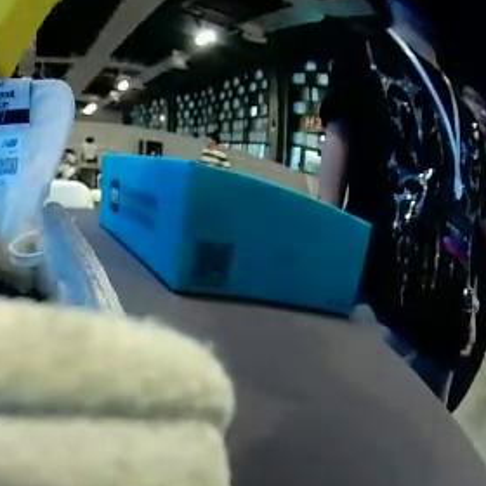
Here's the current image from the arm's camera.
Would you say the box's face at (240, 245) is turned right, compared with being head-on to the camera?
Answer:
Yep.
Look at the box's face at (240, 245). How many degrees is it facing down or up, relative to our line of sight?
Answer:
19° down.
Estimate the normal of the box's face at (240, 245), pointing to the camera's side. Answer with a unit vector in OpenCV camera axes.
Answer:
(0.52, 0.27, -0.81)
